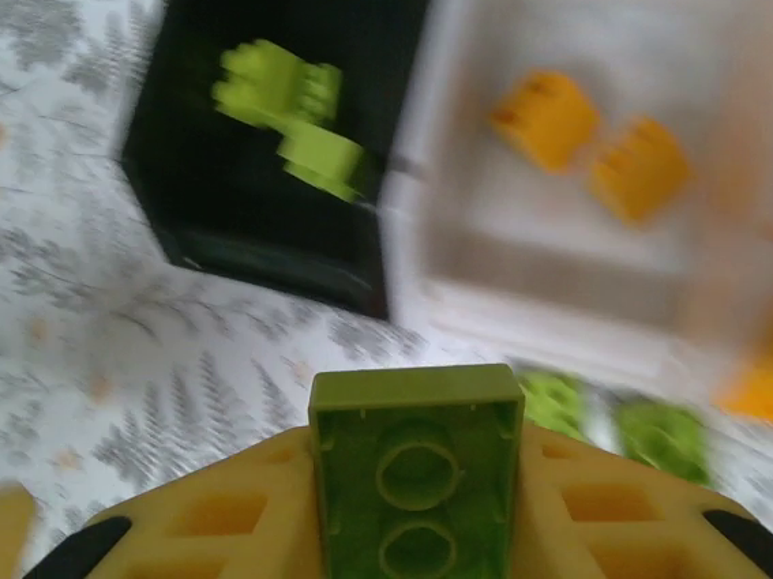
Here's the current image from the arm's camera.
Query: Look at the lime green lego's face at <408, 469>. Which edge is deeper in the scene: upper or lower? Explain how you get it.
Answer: Normal (right, down, forward): [0.01, 0.31, -0.95]
Result: the lower edge
